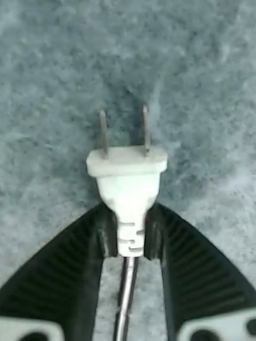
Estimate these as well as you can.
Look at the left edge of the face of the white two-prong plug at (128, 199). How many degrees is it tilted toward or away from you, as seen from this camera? Away from me by 3 degrees
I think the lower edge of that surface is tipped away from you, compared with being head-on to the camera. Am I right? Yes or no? Yes
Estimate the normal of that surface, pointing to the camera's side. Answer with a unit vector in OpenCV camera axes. [-0.04, 0.40, -0.92]
